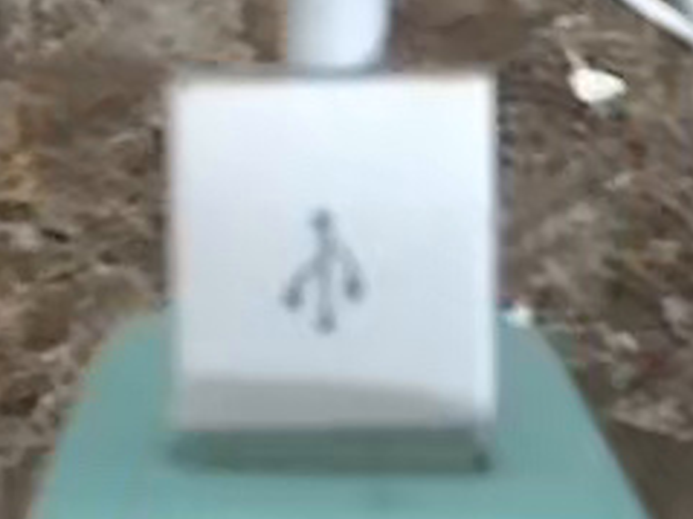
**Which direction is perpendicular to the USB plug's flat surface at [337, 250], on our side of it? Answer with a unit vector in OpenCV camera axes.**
(0.07, 0.14, -0.99)

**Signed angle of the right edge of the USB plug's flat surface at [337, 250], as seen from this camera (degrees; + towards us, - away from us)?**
-4

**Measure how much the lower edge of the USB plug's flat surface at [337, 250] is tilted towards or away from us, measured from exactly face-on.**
8 deg away.

